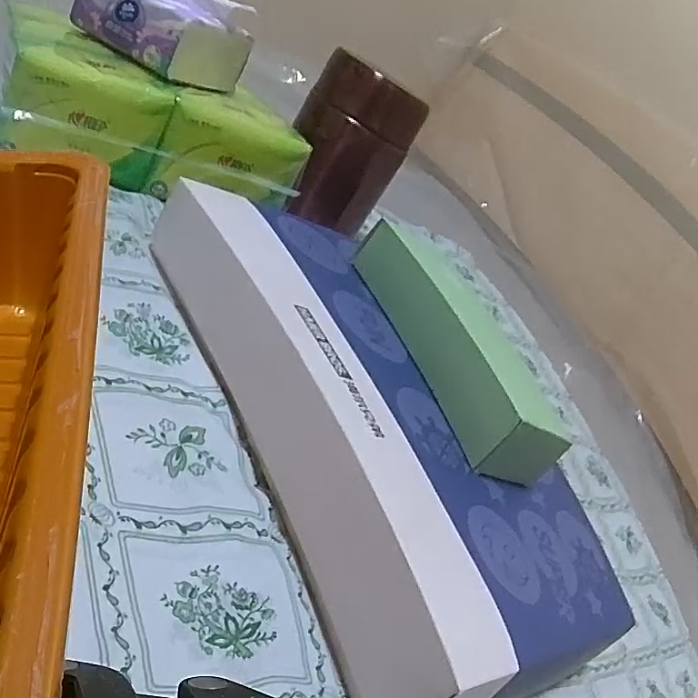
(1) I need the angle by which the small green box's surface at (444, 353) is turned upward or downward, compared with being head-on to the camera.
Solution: up by 17°
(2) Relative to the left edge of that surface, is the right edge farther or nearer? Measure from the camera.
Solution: nearer
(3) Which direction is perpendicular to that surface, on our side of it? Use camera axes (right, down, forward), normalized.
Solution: [-0.68, -0.23, -0.69]
